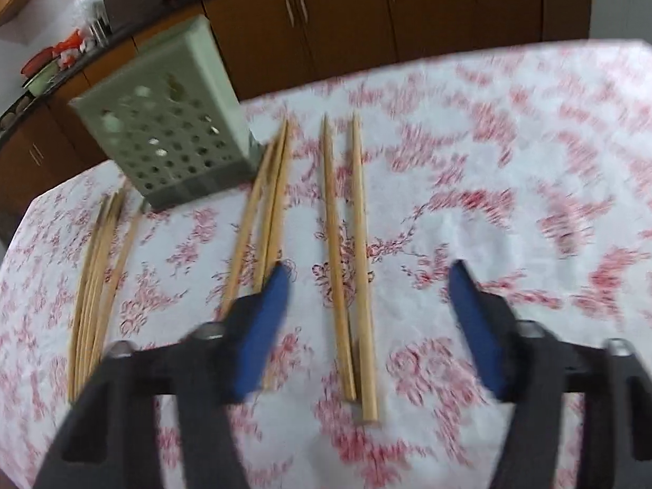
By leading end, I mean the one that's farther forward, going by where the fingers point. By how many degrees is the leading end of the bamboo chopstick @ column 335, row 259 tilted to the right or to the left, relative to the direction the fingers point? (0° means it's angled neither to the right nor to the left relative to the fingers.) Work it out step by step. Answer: Ends: upper column 325, row 115; lower column 350, row 401
Axis, lower to upper (right, down, forward): [-0.05, -0.80, 0.60]
Fingers: [0.12, -0.42, 0.90]
Result: 9 degrees to the left.
